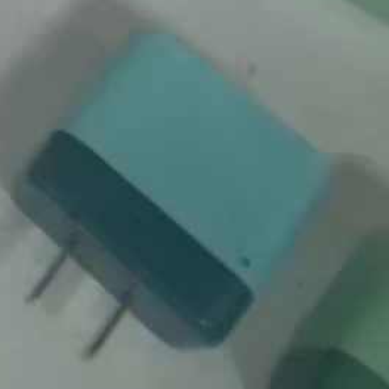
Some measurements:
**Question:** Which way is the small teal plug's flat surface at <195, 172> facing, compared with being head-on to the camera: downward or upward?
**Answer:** Upward.

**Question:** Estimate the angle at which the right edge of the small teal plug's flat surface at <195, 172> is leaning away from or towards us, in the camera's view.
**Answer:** Away from us by 20 degrees.

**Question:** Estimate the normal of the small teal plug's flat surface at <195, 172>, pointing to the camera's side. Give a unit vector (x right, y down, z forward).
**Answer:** (0.33, -0.20, -0.92)

